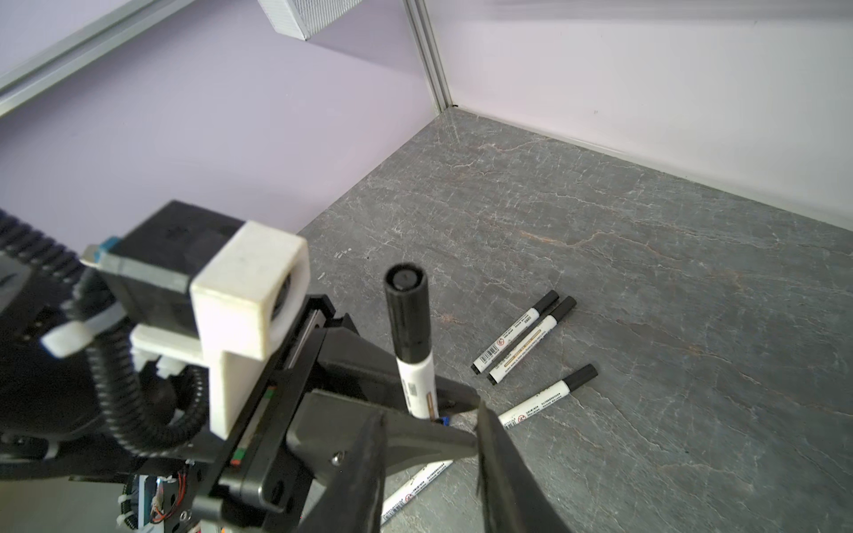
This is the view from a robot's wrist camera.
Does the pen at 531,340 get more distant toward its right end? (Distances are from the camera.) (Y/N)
Y
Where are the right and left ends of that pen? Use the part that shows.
573,298 and 490,381
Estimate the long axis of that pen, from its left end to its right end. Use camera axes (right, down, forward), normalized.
x=0.77, y=-0.63, z=0.14
